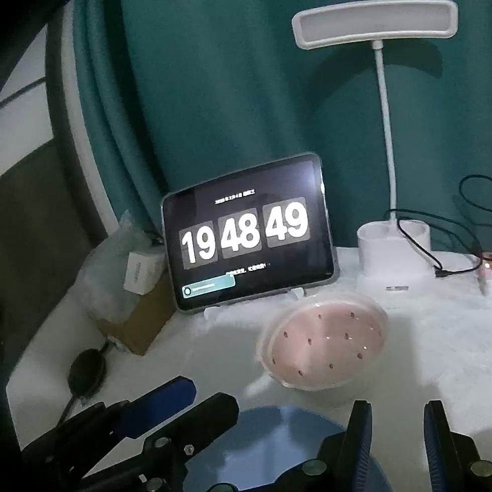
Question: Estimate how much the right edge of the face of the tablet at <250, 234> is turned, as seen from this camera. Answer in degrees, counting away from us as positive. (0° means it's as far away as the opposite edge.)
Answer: -18

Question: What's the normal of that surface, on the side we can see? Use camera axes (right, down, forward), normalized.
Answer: (-0.33, -0.01, -0.95)

